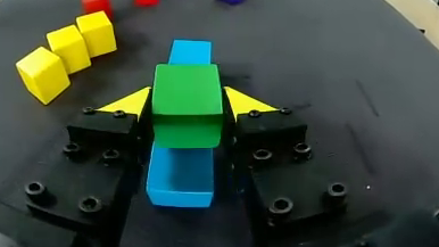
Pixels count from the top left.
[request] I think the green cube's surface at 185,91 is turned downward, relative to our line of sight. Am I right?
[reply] No
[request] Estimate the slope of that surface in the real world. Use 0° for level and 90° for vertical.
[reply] 1 degree
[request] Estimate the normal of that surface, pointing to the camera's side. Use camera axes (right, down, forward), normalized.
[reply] (0.08, -0.56, -0.83)
